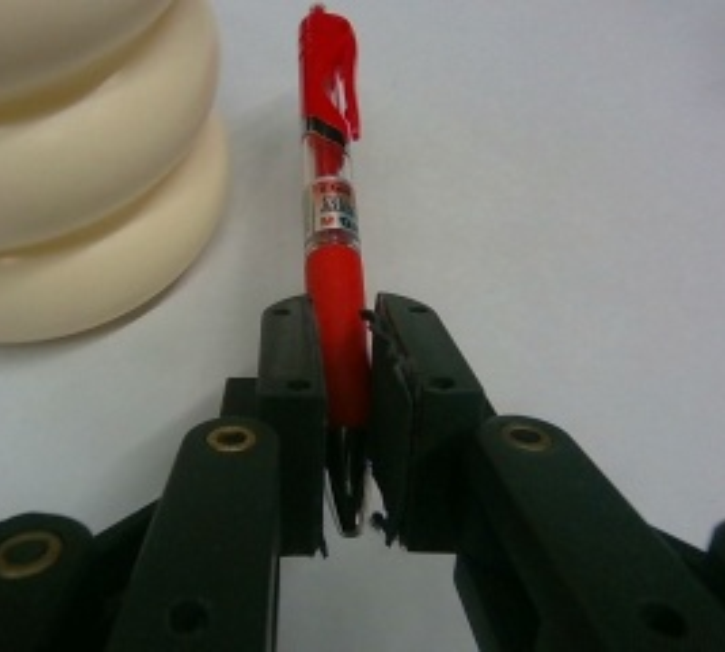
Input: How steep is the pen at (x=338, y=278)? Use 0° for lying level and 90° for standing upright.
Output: 11°.
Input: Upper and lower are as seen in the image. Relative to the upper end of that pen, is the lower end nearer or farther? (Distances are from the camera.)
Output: Nearer.
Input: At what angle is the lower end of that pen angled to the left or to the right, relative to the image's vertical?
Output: 4° right.
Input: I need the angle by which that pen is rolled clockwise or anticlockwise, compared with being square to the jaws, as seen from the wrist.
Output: 2° anticlockwise.
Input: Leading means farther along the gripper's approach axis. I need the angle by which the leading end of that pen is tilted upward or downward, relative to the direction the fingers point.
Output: 51° up.
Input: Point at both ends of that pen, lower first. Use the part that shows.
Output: (x=356, y=533) and (x=319, y=6)
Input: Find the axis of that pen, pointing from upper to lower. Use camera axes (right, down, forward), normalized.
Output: [0.08, 0.93, -0.36]
